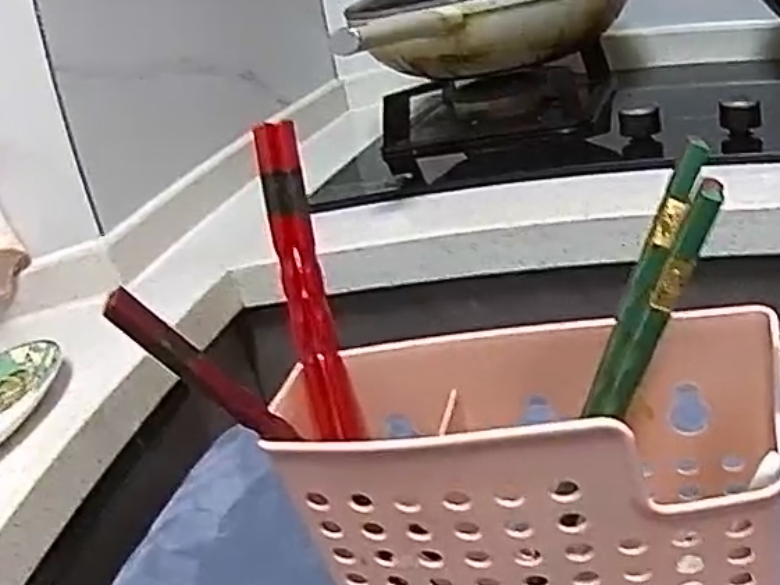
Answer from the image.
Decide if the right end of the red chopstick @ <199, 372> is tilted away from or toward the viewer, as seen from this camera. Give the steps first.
Ends: right <295, 444>; left <106, 297>
Axis, left to right (right, down, forward): x=0.63, y=0.62, z=0.46
Result: Away.
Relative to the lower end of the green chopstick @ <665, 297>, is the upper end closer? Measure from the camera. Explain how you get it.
Ends: upper <717, 180>; lower <614, 415>
Axis, lower to upper (right, down, forward): x=0.16, y=-0.84, z=-0.52
Result: Yes.
